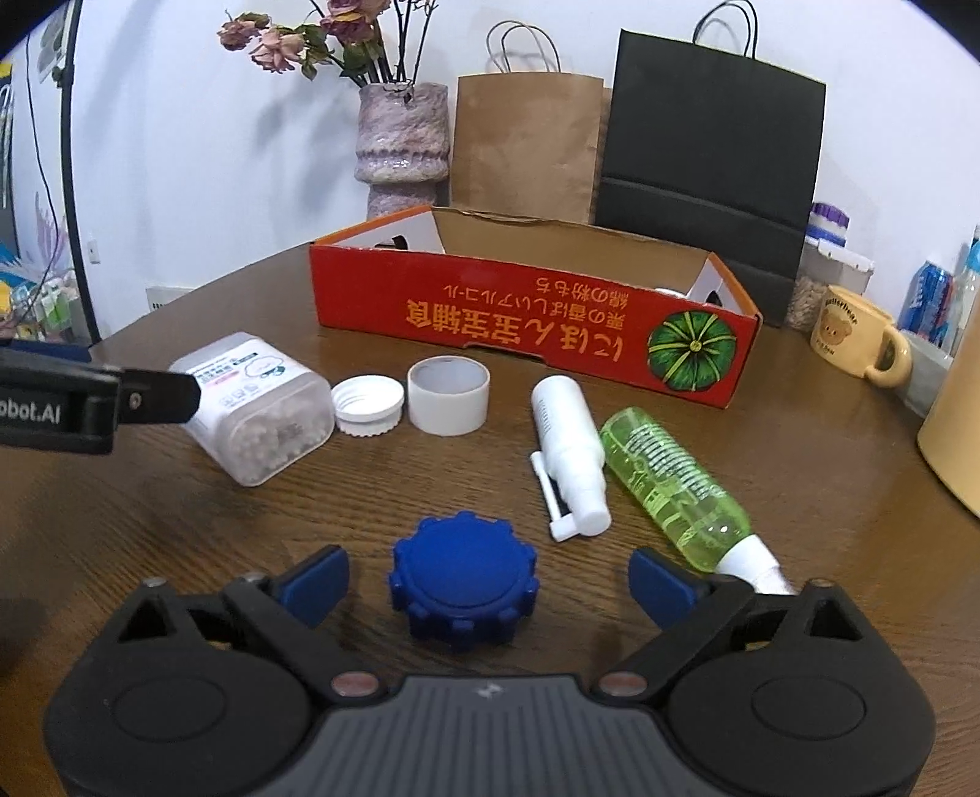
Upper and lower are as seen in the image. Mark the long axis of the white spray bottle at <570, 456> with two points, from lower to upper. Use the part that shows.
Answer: <582, 537> and <557, 375>
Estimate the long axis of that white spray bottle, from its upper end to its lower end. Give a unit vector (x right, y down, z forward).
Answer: (0.01, 0.68, -0.74)
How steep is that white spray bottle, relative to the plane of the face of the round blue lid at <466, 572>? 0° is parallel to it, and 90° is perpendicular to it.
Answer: 6 degrees
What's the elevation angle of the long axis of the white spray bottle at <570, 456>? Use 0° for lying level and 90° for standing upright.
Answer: 11 degrees
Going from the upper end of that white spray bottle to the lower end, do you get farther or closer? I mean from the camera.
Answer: closer
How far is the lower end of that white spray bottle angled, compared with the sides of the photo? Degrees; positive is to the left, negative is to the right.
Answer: -9
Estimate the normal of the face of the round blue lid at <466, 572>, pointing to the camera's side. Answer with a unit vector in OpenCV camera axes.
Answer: (-0.01, -0.80, -0.60)
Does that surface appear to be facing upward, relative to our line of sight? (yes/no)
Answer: yes
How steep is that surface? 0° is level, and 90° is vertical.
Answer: 7 degrees
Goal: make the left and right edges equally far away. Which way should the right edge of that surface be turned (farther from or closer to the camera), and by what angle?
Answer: turn it farther from the camera by 4 degrees
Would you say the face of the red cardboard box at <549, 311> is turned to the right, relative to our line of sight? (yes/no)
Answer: no
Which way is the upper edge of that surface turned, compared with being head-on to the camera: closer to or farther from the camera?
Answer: closer to the camera
